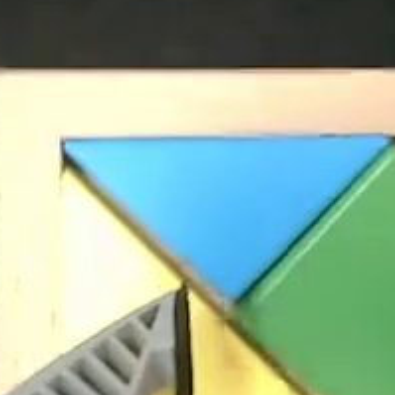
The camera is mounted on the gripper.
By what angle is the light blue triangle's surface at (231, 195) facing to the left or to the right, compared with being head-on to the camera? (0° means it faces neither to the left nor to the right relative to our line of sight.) Right by 6°.
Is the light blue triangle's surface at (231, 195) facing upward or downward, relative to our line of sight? Down.
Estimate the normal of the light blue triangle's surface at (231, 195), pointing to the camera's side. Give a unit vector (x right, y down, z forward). (0.06, 0.20, -0.98)
